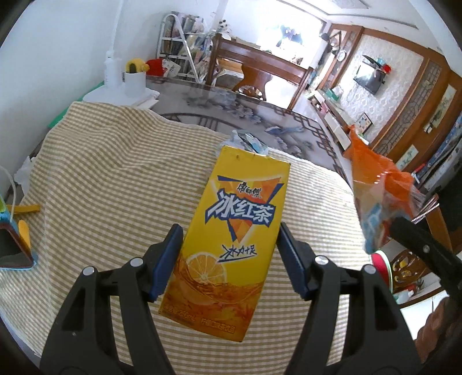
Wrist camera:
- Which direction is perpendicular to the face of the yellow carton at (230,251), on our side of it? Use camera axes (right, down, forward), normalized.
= (0.02, -0.43, -0.90)
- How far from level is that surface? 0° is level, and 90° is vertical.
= 19 deg
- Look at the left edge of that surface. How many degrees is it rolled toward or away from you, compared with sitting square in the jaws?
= 0 deg
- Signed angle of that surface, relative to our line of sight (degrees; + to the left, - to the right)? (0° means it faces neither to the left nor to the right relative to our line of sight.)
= -1
